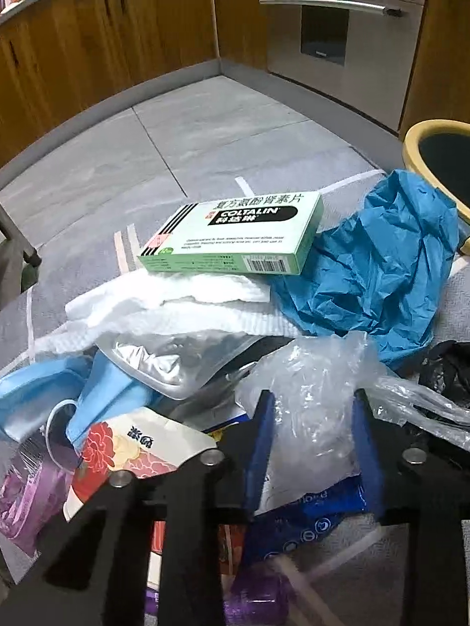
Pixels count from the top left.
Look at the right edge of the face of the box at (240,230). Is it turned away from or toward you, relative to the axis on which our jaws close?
toward me
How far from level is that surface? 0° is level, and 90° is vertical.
15°
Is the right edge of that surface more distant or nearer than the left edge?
nearer
